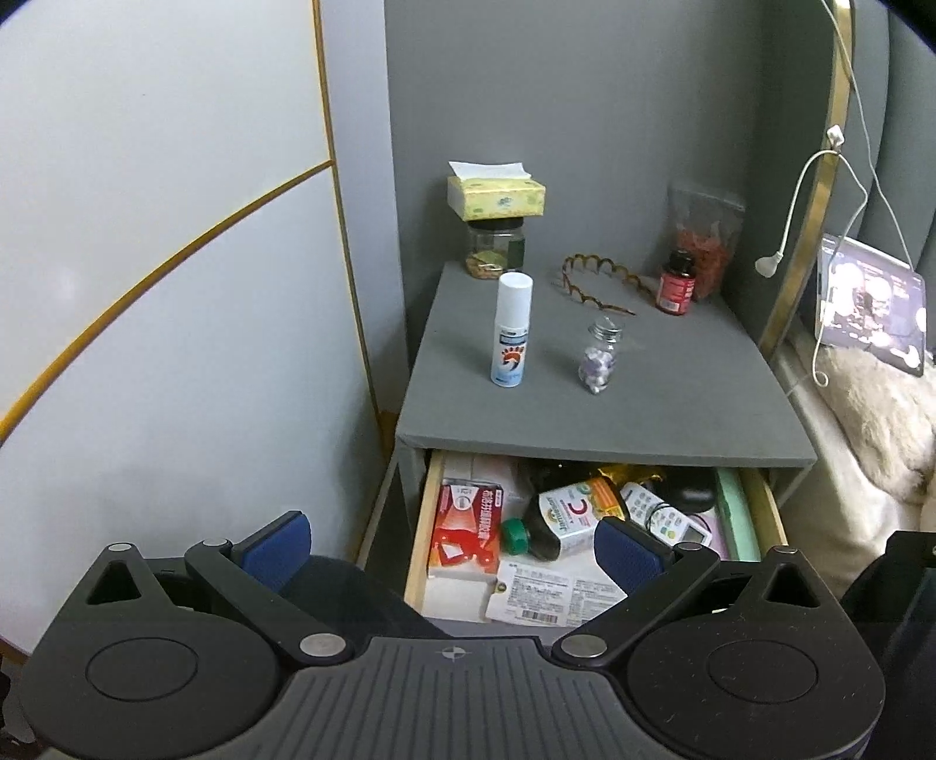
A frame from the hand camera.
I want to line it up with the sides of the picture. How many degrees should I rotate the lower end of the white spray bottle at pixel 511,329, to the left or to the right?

turn it to the right by 5 deg

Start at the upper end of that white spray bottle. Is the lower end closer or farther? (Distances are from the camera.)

farther

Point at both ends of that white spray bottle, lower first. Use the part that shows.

506,388 and 516,271

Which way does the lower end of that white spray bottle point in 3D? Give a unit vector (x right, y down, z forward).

x=-0.01, y=0.80, z=0.60

